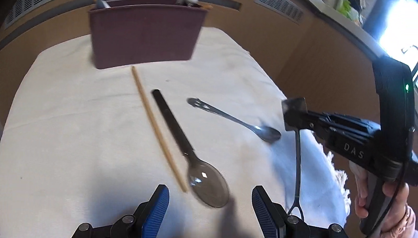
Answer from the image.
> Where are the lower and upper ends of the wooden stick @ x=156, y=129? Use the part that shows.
x=186, y=192 and x=132, y=66
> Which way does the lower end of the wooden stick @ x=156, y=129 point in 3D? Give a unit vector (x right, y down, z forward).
[0.48, 0.75, -0.46]
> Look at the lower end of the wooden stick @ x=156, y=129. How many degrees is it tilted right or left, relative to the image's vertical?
Right by 23°
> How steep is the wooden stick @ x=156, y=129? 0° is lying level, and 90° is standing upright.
0°
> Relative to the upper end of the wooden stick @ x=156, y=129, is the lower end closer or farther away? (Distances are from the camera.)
Closer
